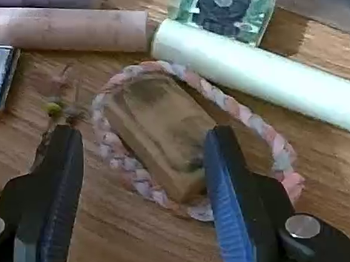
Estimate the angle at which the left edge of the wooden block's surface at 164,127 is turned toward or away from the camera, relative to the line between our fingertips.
Away from the camera by 6°.

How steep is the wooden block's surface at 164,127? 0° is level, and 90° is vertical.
3°.

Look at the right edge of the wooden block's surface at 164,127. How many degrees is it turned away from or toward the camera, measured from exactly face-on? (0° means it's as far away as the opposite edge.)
Toward the camera by 4°.

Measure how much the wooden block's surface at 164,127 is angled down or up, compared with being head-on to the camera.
Up by 28°.

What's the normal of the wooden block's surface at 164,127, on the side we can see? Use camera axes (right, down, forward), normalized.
(-0.04, -0.47, -0.88)

